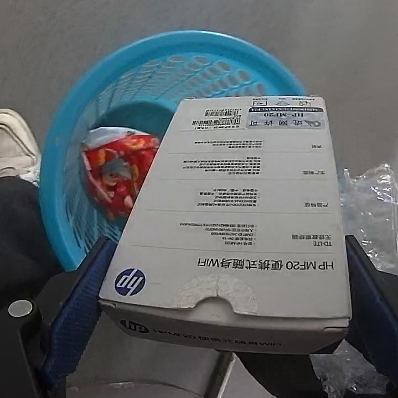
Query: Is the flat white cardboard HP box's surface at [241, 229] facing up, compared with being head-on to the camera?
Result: yes
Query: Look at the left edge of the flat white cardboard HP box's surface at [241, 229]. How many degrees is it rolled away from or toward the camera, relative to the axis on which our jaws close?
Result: away by 5°
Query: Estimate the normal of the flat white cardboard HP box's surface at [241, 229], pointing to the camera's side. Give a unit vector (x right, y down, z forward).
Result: [-0.12, -0.64, -0.76]
